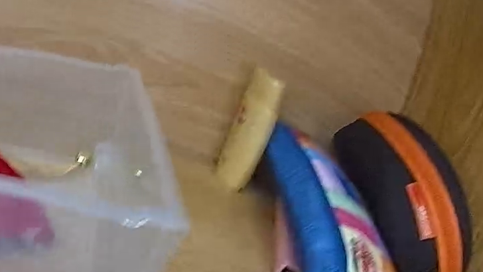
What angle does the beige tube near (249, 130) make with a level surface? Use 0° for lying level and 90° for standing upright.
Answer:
88 degrees.
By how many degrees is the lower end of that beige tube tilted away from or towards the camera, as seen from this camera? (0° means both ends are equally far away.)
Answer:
16 degrees away from the camera.
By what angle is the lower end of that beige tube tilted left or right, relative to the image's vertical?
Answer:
20 degrees left.
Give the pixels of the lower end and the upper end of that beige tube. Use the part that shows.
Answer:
(226, 189) and (270, 71)
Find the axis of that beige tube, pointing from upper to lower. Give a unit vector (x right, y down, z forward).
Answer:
(-0.39, 0.87, 0.29)
